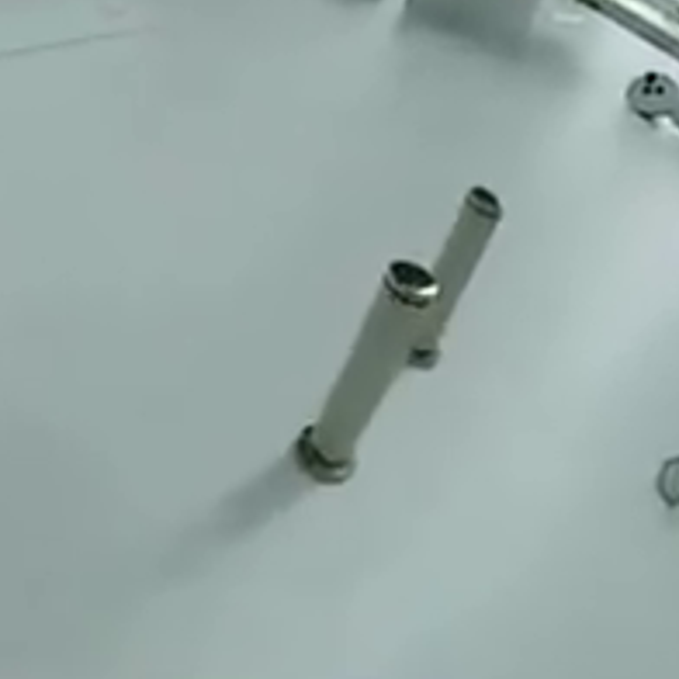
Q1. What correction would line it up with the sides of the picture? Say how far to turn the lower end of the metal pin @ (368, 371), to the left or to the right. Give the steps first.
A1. Ends: lower (311, 474); upper (422, 267)
Result: Turn it right by 28 deg

